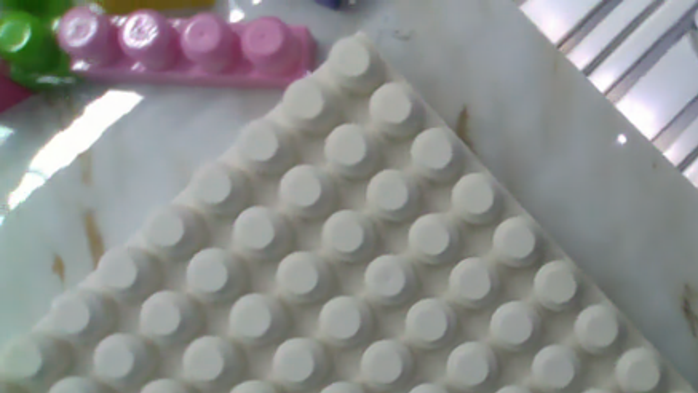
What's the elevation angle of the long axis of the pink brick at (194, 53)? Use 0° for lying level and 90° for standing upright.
2°.
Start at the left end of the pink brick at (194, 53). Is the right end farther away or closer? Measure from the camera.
Closer.
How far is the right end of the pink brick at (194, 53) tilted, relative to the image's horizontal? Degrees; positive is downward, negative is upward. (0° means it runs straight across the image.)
3
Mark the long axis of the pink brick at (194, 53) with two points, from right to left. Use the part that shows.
(314, 61) and (60, 46)
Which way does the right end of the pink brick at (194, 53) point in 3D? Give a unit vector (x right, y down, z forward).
x=0.97, y=0.05, z=-0.22
